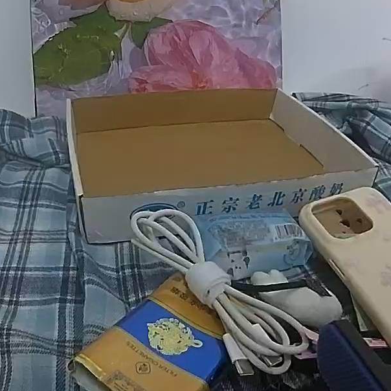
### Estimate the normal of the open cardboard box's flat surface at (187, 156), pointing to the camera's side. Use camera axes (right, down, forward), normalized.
(0.08, -0.82, -0.57)

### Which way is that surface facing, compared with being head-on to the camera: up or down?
up

